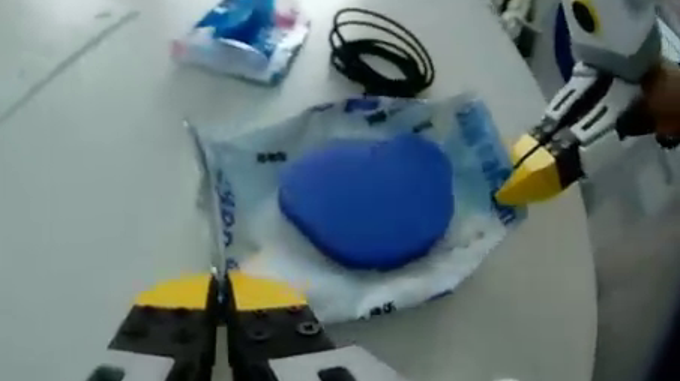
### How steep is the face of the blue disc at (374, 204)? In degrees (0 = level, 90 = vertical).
2°

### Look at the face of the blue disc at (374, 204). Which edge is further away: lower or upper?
Upper

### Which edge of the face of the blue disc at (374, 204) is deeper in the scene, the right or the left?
Right

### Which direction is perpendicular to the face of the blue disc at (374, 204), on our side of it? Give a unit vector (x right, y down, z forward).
[0.27, -0.53, -0.80]

